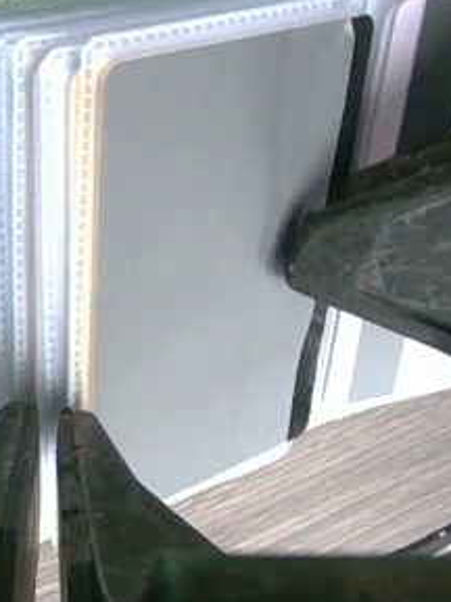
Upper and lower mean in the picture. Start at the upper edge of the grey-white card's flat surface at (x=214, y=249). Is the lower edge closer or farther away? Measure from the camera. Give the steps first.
Normal (right, down, forward): (0.64, 0.41, -0.66)
Result: Farther away.
